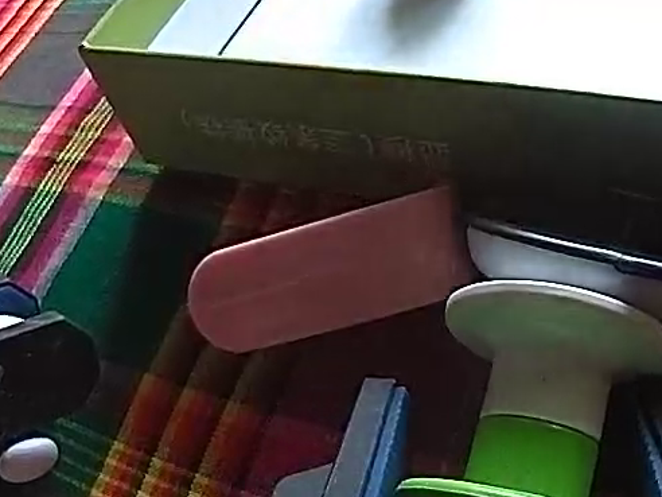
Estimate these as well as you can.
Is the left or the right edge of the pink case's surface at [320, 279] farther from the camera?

left

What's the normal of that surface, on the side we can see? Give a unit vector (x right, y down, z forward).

x=-0.23, y=0.01, z=-0.97

